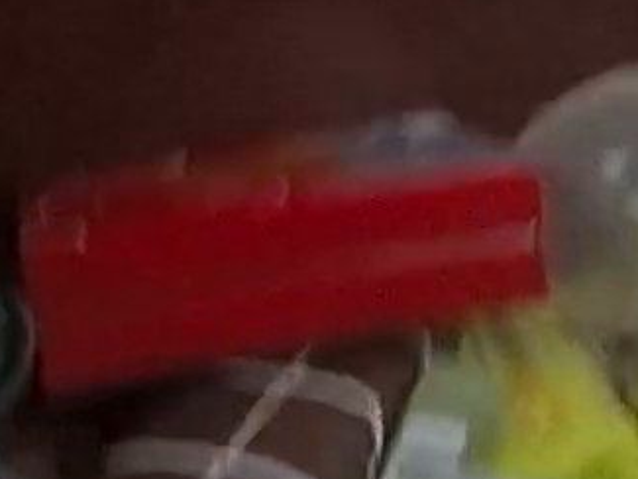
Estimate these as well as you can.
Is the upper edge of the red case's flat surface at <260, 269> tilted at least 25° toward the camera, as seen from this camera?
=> nope
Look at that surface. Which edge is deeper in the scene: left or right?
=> the right edge
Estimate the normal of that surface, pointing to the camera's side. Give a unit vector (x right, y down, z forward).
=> [0.20, 0.21, -0.96]
